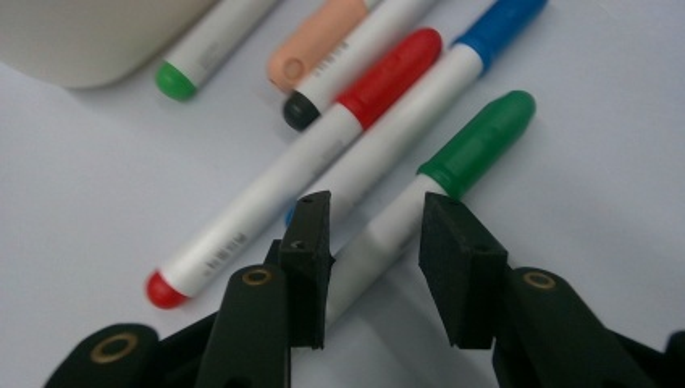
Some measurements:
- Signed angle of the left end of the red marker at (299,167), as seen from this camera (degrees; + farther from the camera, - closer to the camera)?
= -7
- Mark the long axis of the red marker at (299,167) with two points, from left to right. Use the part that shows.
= (157,305) and (437,34)
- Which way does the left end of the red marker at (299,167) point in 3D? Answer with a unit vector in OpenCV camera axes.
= x=-0.70, y=0.70, z=-0.13
